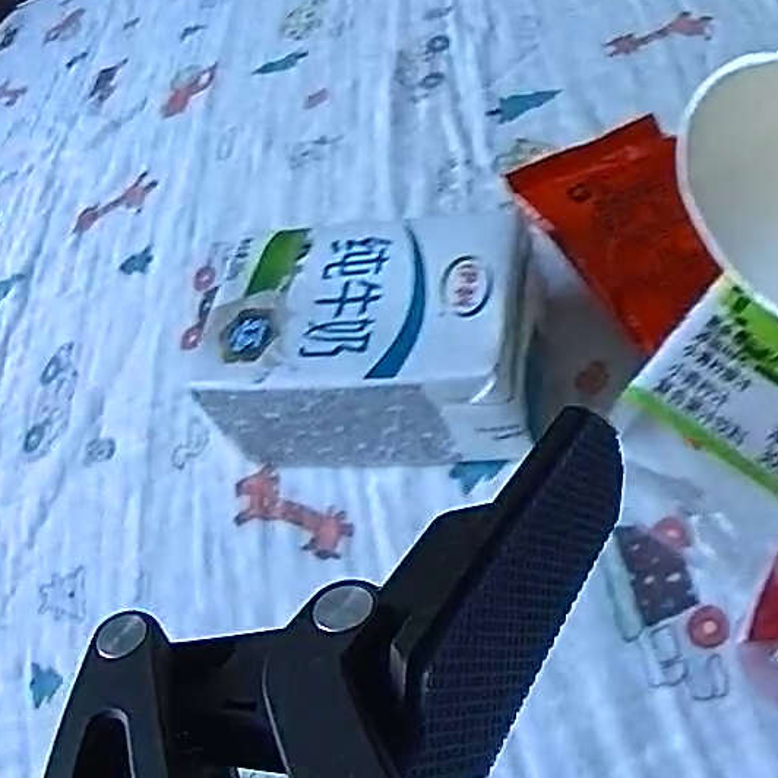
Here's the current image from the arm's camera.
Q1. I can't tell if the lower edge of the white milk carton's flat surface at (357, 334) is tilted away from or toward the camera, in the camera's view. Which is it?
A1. toward the camera

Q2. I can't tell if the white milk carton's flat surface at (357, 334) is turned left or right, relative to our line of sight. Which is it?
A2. left

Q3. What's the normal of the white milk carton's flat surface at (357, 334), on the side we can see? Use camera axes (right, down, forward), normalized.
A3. x=-0.38, y=-0.57, z=-0.73

